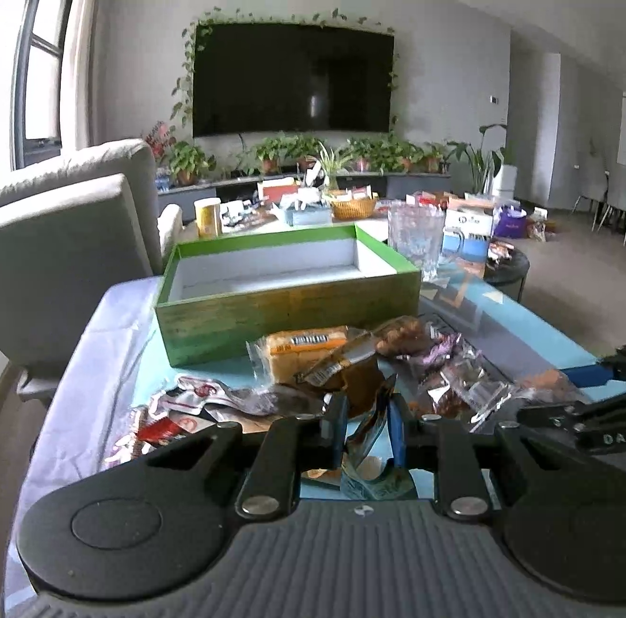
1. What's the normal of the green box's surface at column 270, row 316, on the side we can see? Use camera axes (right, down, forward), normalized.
(0.24, 0.46, -0.86)
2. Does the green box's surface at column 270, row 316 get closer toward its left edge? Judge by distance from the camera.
yes
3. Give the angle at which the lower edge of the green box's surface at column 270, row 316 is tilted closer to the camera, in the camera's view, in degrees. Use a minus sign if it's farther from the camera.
-29
